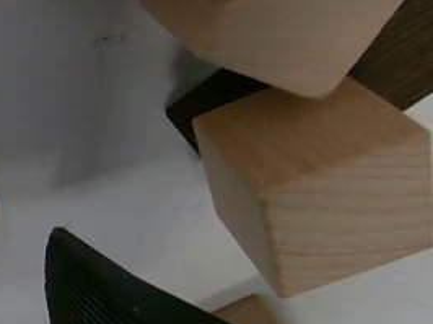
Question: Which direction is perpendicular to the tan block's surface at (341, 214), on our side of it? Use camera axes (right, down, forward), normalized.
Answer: [0.42, 0.53, -0.74]

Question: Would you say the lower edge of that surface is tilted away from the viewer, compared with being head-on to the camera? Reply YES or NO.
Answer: YES

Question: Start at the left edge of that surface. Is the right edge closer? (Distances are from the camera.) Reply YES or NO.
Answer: NO

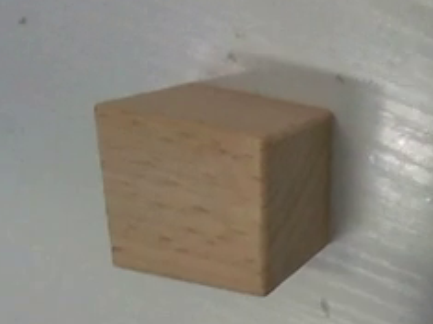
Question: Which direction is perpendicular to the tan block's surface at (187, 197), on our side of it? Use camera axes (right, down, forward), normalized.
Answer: [-0.48, 0.23, -0.85]

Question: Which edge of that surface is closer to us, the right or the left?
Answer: right

